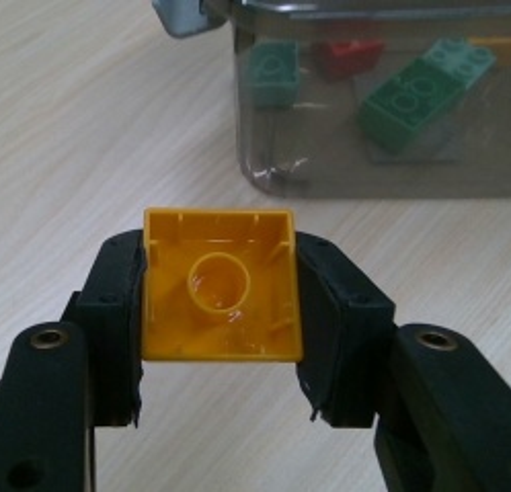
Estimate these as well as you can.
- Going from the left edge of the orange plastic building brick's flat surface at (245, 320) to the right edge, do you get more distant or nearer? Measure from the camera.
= more distant
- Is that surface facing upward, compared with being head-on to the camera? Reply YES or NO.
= YES
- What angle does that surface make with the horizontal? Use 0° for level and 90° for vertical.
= 7°
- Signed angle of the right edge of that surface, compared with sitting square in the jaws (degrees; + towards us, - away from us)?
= -2
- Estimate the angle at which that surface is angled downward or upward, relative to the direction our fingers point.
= 45° up
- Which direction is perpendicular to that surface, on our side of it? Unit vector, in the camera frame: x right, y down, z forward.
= (0.19, -0.46, -0.87)
